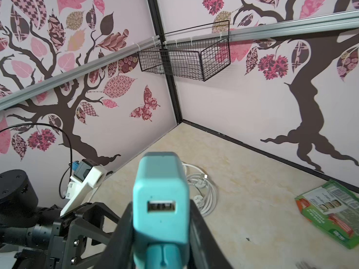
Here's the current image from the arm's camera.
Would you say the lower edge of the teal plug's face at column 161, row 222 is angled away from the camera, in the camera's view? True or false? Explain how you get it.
Normal (right, down, forward): (0.12, 0.11, -0.99)
Result: True
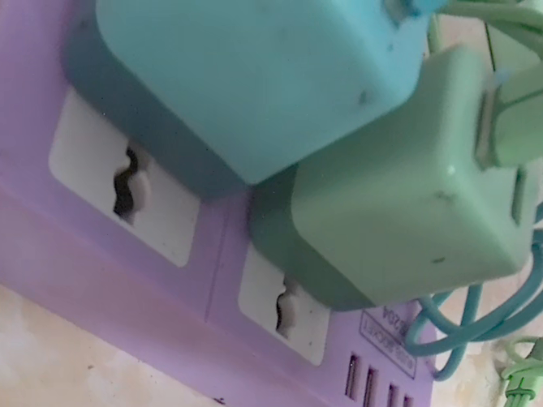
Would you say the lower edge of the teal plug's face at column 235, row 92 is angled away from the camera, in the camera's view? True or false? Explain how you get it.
Normal (right, down, forward): (-0.18, 0.80, -0.57)
Result: True
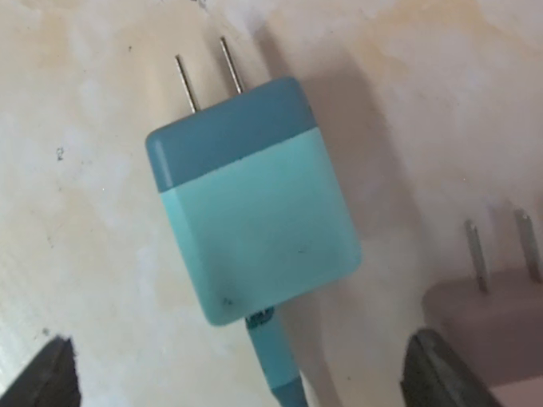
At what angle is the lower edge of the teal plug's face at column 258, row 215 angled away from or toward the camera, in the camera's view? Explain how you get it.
Normal (right, down, forward): (0.03, 0.14, -0.99)
Result: 9 degrees away
